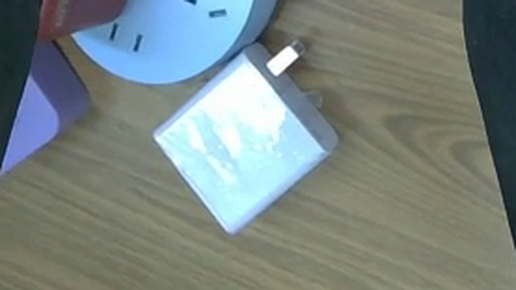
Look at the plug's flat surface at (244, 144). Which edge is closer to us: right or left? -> The right edge.
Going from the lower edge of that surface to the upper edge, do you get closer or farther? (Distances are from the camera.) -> Closer.
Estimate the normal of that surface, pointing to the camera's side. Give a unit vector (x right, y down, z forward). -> [-0.25, 0.26, -0.93]
